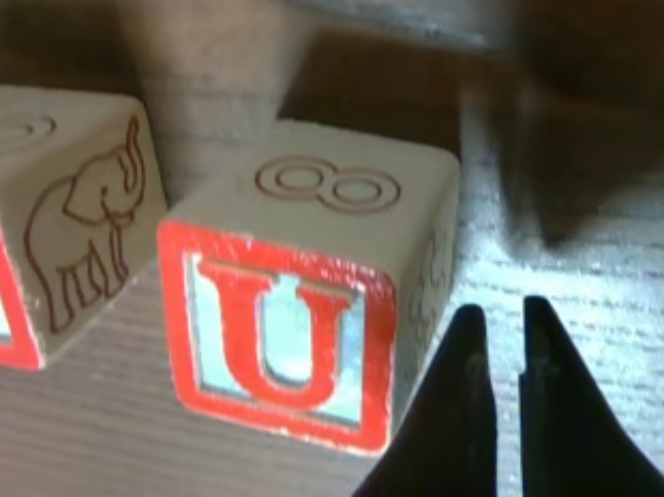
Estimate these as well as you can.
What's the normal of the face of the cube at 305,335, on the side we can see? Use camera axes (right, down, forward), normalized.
[-0.37, 0.52, -0.77]
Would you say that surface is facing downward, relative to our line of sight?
yep
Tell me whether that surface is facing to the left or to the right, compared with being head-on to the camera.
left
